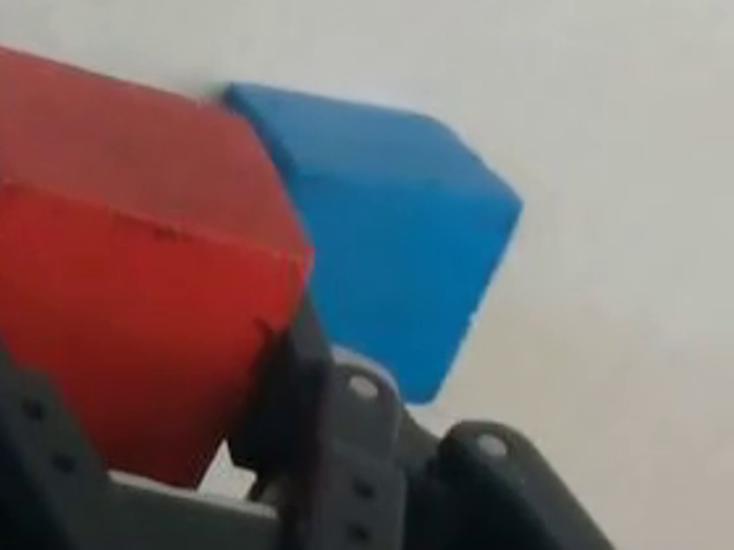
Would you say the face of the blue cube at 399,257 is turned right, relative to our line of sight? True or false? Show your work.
Normal (right, down, forward): [0.33, 0.45, -0.83]
Result: True.

